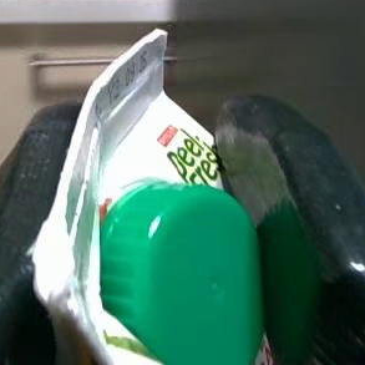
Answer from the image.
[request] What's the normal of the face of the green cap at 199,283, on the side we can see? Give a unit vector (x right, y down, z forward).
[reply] (0.53, -0.02, -0.85)
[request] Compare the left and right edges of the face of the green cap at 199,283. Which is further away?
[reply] right
